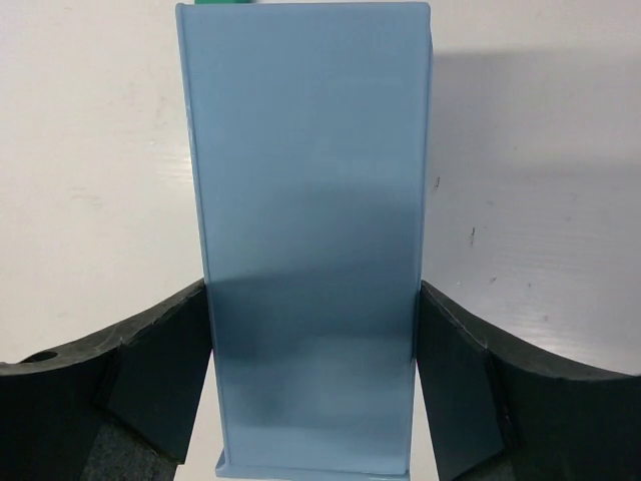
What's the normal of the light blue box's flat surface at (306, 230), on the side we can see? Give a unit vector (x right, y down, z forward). x=-0.08, y=0.30, z=-0.95
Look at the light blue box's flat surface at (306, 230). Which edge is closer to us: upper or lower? upper
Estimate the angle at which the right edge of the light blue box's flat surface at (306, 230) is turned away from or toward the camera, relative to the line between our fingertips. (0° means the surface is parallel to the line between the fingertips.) 3 degrees toward
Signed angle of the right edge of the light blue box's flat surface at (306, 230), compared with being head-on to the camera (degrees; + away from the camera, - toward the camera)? -7
